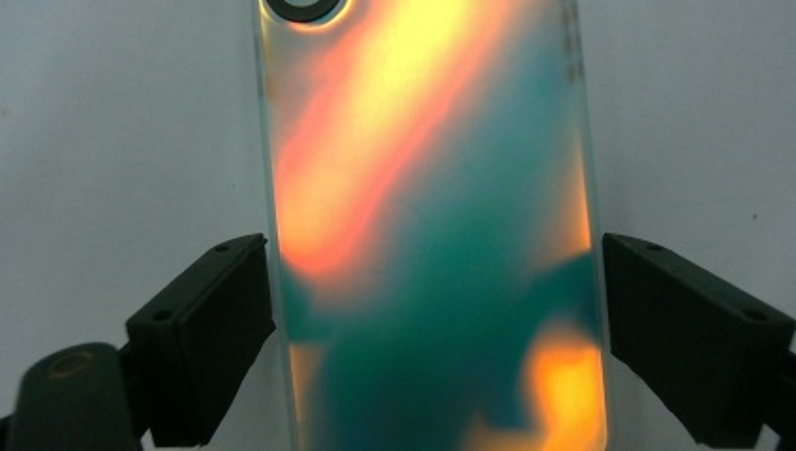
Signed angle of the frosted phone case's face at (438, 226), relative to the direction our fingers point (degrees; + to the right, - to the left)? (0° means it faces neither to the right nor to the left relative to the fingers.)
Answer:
-1
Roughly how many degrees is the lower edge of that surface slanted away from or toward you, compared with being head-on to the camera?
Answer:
2 degrees toward
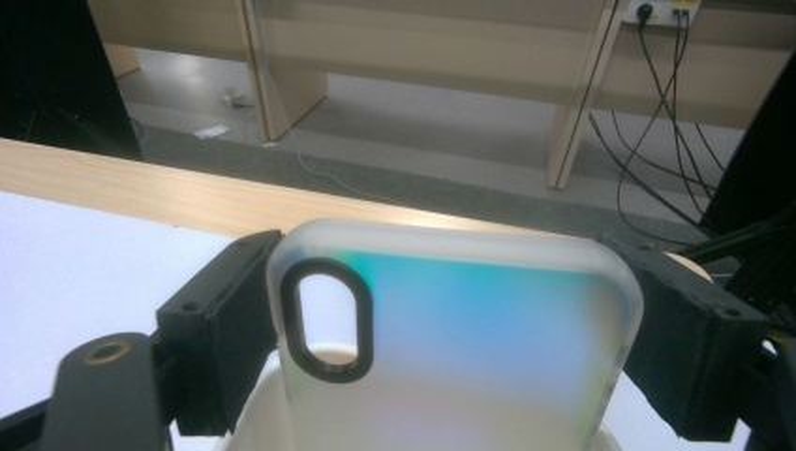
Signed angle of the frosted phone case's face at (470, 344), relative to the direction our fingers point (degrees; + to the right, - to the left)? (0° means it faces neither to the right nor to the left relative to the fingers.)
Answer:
-6
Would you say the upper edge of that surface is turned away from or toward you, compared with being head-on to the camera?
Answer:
toward
